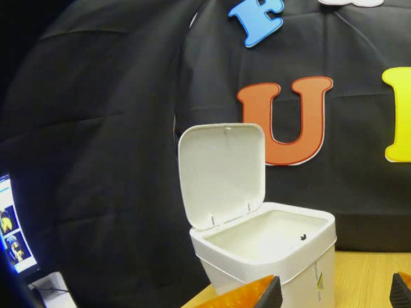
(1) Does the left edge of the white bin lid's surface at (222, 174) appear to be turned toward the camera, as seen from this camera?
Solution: yep
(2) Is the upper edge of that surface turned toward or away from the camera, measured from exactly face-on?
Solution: toward
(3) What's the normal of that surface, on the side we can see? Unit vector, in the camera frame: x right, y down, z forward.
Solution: (0.55, 0.07, -0.83)
